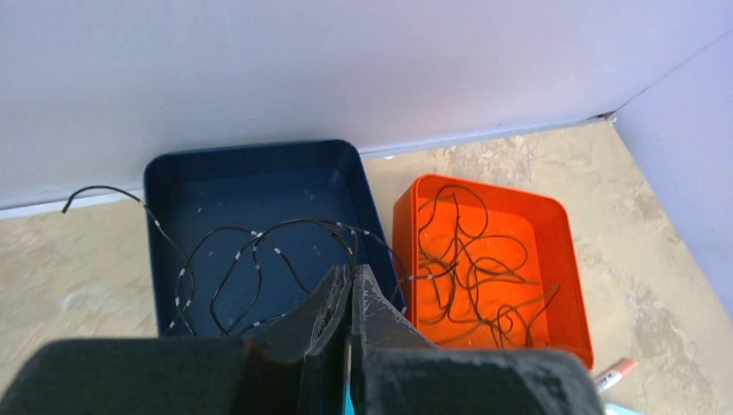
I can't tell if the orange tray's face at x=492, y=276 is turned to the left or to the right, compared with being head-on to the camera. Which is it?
Right.
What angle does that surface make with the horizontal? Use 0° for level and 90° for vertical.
1°.
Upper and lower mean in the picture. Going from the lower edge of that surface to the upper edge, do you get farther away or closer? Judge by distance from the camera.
Farther away.
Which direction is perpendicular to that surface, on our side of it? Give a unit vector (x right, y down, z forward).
(0.28, -0.39, -0.88)
